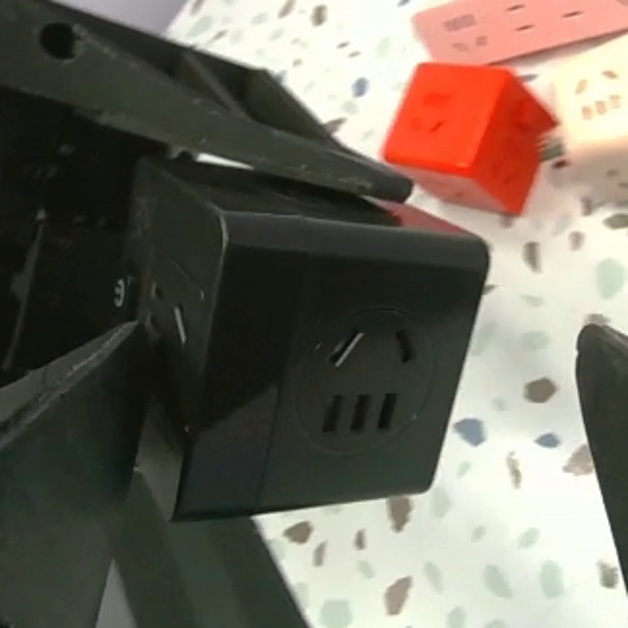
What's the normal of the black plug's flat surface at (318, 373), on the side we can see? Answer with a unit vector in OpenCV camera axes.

(0.45, 0.36, -0.82)

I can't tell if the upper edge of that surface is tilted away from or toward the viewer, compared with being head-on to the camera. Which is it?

Toward.

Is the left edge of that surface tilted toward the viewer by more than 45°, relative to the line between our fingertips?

No.

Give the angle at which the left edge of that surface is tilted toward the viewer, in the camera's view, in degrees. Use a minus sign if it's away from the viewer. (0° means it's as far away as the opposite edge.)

30

